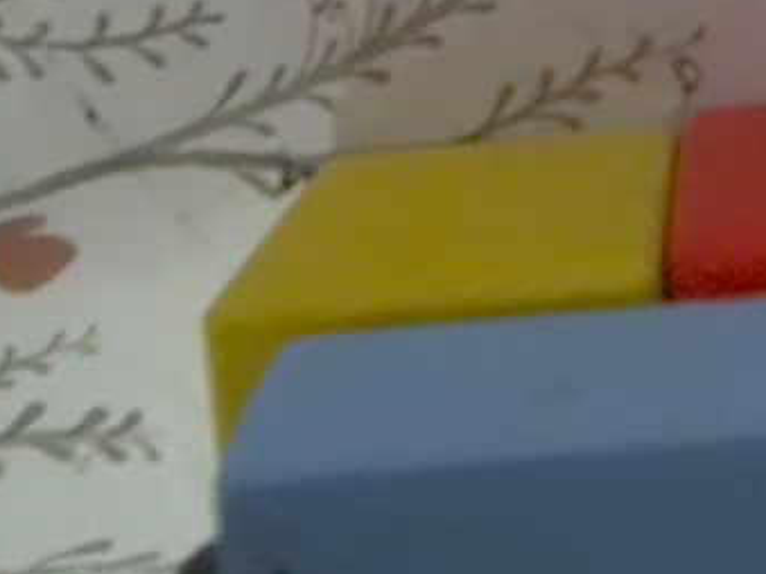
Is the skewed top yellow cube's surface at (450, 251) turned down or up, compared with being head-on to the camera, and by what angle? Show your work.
Normal (right, down, forward): (-0.15, -0.90, -0.40)
Result: Up by 67 deg
